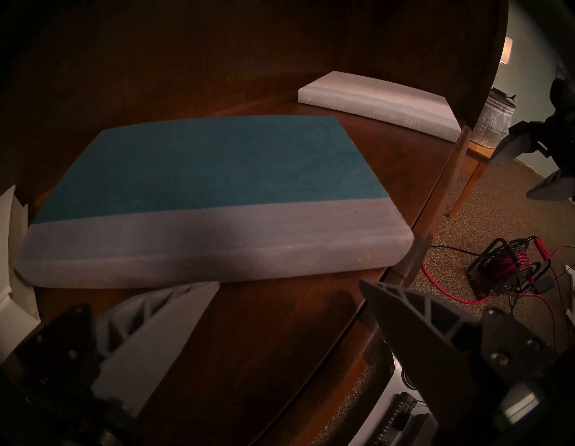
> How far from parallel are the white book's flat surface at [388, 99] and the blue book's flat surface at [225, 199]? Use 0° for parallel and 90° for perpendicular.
2 degrees
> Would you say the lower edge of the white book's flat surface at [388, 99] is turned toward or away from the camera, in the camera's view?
toward
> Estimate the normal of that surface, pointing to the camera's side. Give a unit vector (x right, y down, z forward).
(0.03, -0.67, -0.74)
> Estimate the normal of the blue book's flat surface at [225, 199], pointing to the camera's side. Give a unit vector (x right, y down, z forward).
(0.06, -0.66, -0.75)
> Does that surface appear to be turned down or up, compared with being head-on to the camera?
up
